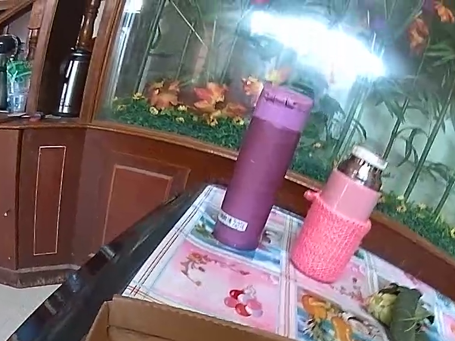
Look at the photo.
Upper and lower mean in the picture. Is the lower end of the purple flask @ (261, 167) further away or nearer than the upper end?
further away

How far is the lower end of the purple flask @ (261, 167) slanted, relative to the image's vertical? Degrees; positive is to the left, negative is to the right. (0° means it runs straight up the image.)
21

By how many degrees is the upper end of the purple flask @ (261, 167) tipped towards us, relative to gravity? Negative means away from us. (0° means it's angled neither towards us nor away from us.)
0

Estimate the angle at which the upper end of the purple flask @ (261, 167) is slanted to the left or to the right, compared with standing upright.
2° right

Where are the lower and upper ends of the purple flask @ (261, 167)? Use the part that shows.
(230, 246) and (291, 89)

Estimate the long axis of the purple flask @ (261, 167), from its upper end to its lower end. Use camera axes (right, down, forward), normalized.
[-0.31, 0.93, 0.20]

